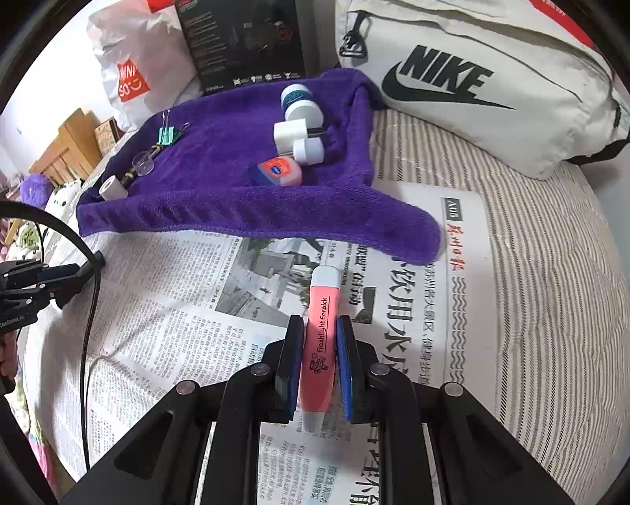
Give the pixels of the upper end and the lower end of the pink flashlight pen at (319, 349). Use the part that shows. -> (327, 264) and (311, 433)
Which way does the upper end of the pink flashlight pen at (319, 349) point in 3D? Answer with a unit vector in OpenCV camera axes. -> (0.10, -0.85, 0.51)
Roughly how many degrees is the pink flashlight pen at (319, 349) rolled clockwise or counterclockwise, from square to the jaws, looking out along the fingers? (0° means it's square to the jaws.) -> CW by 7 degrees.
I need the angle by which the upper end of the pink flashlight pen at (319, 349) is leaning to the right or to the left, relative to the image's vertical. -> Right by 5 degrees.
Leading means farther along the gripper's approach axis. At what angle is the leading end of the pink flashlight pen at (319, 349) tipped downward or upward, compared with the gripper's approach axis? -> Up by 46 degrees.
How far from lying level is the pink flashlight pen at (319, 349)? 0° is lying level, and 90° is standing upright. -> 1 degree.
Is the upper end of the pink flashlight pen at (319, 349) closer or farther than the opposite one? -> Farther.
